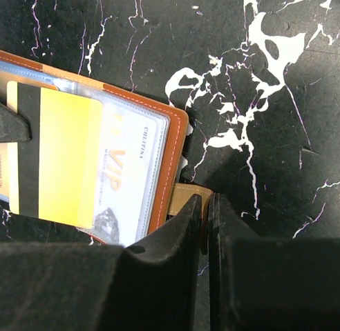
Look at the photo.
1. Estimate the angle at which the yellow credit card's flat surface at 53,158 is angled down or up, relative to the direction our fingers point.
32° up
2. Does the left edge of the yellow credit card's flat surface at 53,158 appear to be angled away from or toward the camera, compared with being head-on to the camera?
away
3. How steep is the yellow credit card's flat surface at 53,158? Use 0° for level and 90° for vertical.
7°
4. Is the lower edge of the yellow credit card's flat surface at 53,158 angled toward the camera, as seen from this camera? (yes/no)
no
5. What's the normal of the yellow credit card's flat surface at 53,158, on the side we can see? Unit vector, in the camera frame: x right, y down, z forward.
x=-0.33, y=0.30, z=-0.89
